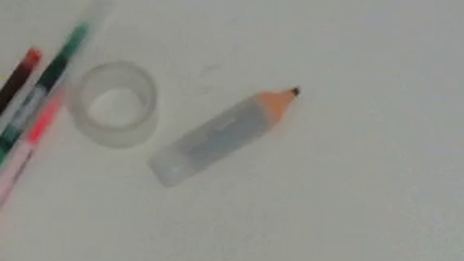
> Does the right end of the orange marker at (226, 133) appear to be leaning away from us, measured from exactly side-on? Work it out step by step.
Ends: right (299, 89); left (156, 176)
Axis, left to right (right, down, forward): [0.82, -0.48, 0.32]
Result: Yes.
